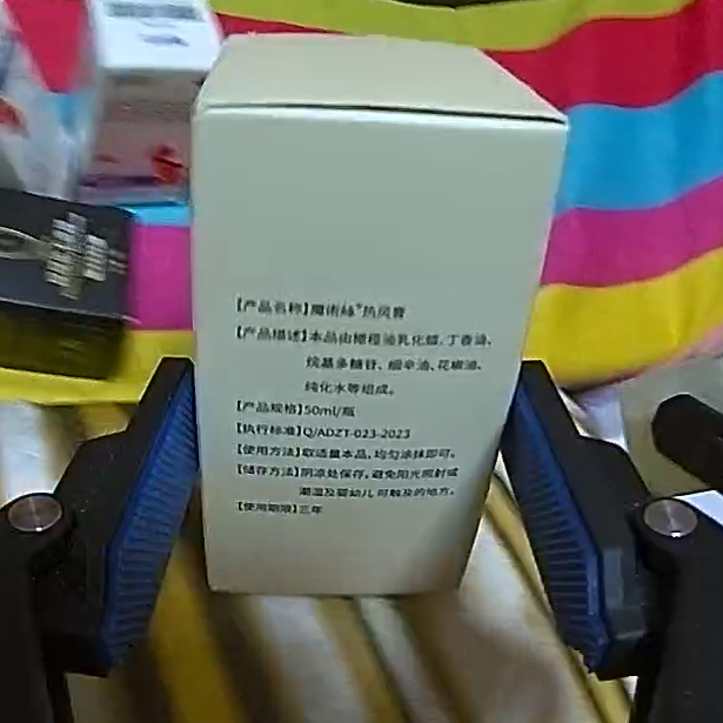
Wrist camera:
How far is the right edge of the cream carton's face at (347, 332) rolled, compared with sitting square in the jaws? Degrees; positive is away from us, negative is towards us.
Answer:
2
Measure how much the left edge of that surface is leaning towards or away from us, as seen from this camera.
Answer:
3 degrees towards us
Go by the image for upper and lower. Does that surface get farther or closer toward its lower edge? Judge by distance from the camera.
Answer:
Farther
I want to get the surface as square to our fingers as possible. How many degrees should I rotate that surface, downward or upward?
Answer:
Turn it 2 degrees upward
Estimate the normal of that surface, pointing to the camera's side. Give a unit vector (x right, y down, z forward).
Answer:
(0.06, 0.53, -0.85)
